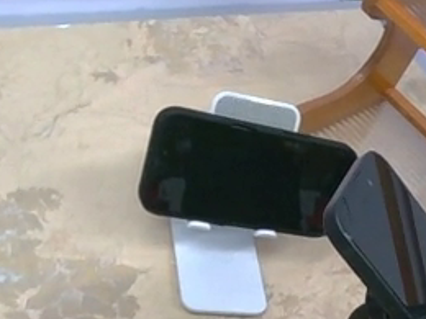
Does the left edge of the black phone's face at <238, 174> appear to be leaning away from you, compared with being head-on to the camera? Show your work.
Normal (right, down, forward): (0.24, 0.37, -0.90)
Result: no
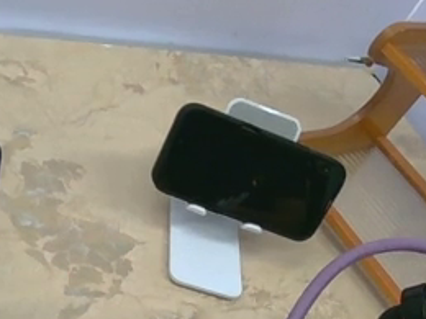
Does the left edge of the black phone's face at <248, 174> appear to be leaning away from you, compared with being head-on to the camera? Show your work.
Normal (right, down, forward): (0.19, 0.34, -0.92)
Result: no
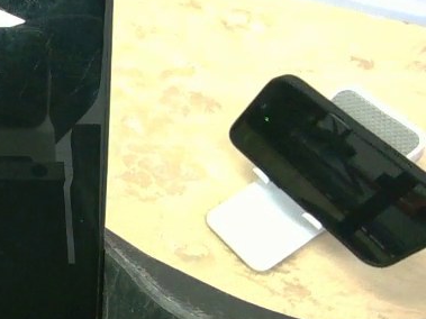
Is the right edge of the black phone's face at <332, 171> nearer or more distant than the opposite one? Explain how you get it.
Normal (right, down, forward): (-0.54, 0.28, -0.79)
Result: nearer
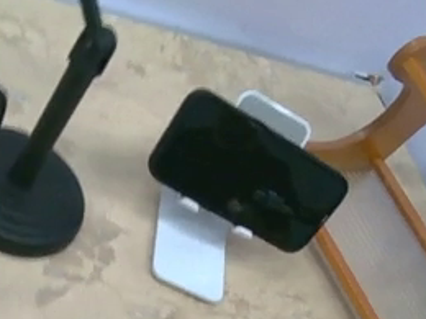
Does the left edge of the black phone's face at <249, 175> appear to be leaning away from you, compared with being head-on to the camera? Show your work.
Normal (right, down, forward): (0.18, 0.35, -0.92)
Result: no
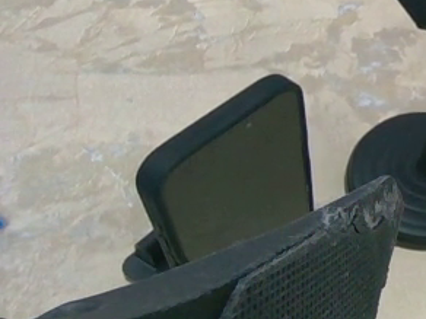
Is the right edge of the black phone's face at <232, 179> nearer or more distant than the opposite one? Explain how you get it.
Normal (right, down, forward): (0.68, 0.52, -0.52)
Result: more distant
